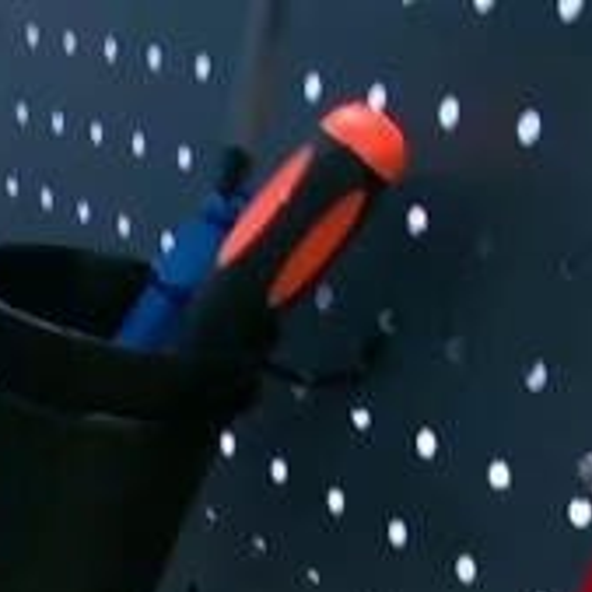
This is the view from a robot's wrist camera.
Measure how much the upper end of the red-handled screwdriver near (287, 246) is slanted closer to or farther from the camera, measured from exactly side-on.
Closer by 2°

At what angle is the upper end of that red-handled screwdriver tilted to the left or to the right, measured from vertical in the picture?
Right by 34°

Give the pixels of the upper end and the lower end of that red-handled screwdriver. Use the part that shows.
(379, 111) and (203, 368)

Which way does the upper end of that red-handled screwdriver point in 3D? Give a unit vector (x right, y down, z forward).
(0.56, -0.83, -0.06)

